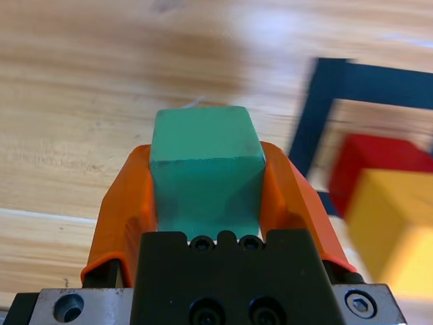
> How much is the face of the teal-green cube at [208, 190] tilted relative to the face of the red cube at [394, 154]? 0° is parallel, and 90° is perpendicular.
87°.
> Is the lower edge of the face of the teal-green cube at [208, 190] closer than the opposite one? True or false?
False.
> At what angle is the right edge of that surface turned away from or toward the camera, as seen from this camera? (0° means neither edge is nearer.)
Away by 4°.
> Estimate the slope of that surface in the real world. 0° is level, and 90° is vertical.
4°.
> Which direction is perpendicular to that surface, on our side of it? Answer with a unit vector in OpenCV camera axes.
(0.08, 0.50, -0.86)
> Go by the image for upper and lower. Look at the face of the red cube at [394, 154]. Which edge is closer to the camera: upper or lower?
Lower.
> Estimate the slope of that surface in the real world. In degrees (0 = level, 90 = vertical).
90°.
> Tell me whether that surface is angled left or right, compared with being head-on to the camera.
Right.
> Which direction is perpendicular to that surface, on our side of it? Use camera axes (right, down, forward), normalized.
(0.15, -0.83, -0.53)
